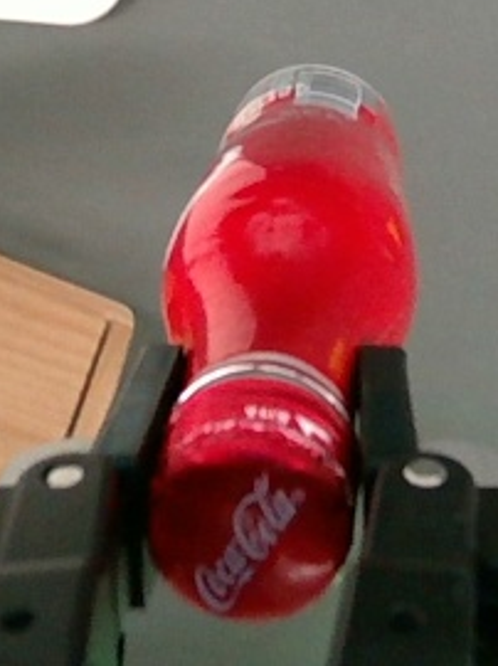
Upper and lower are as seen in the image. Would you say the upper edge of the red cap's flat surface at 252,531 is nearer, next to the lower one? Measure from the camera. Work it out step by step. Normal (right, down, forward): (-0.01, 0.42, -0.91)
Result: Yes
